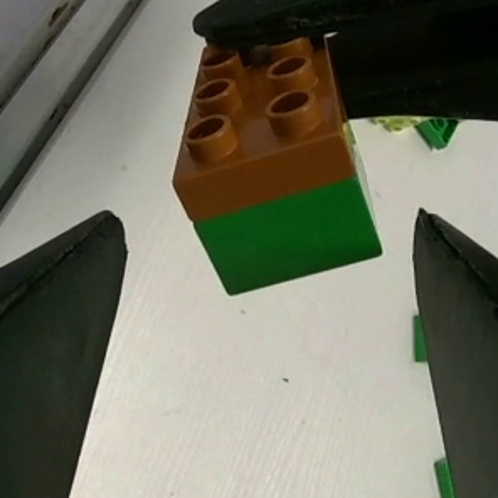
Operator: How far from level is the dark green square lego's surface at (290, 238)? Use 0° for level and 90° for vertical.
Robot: 60°.
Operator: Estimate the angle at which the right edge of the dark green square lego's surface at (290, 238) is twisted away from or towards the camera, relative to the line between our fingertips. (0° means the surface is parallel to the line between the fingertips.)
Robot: 2° away.
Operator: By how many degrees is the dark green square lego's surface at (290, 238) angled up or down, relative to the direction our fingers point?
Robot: 20° up.
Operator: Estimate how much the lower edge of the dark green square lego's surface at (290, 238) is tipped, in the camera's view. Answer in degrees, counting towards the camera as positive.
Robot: -38
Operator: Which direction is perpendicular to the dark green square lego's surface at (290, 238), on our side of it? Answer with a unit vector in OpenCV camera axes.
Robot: (-0.02, 0.63, -0.78)
